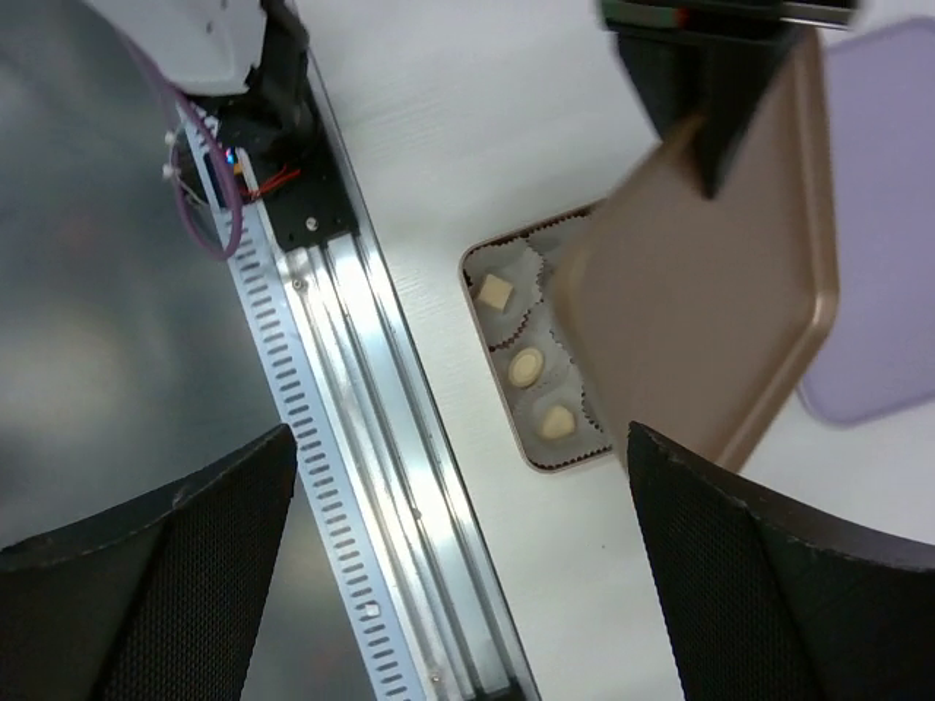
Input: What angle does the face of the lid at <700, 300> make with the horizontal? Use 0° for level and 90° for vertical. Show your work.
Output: Normal (right, down, forward): (0.61, 0.25, -0.75)
Up: (-0.03, -0.04, -1.00)
Result: 44°
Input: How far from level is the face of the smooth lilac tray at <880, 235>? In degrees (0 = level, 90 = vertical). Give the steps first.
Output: Normal (right, down, forward): (-0.03, -0.04, -1.00)
Up: (-0.03, -0.04, -1.00)
Result: 0°
